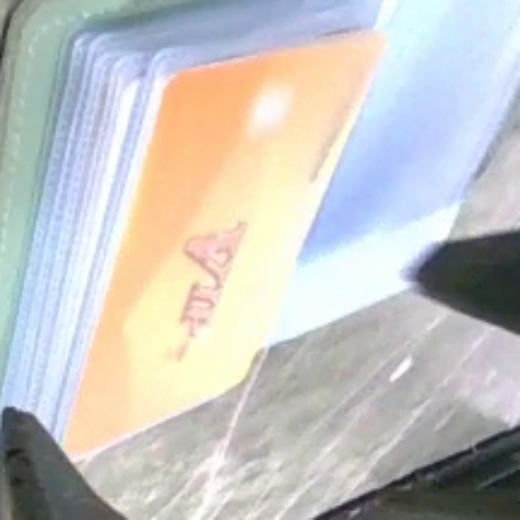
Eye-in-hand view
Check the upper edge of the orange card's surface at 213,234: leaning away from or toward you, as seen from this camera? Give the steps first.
Normal (right, down, forward): [0.69, 0.57, -0.45]
Result: Toward.
